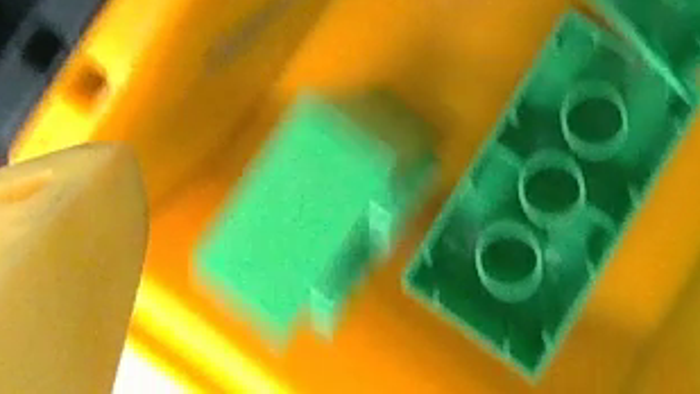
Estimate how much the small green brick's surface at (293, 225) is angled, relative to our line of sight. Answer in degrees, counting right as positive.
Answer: -15
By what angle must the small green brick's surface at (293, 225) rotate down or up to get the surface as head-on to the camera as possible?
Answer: Turn it 13° up
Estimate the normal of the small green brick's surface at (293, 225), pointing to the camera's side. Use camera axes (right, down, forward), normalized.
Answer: (-0.19, 0.20, -0.96)
